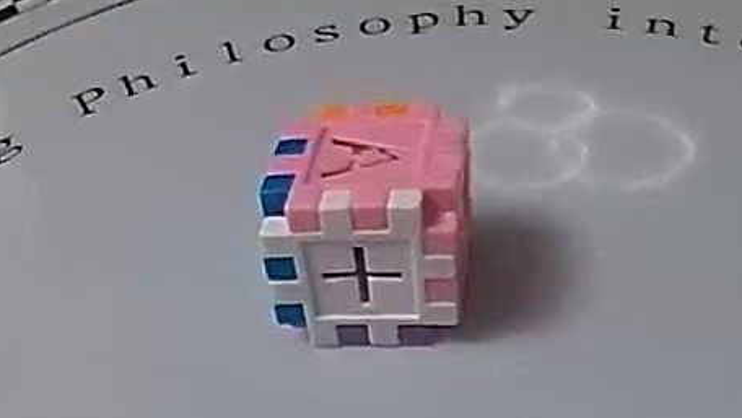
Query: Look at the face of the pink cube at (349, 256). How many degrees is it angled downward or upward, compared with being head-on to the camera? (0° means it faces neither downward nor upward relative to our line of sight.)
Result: downward by 40°
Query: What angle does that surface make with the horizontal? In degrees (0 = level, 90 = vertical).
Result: 89°
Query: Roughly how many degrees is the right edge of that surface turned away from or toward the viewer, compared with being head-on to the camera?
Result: toward the viewer by 10°
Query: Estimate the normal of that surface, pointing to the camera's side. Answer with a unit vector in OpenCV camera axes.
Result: x=-0.12, y=0.60, z=-0.79
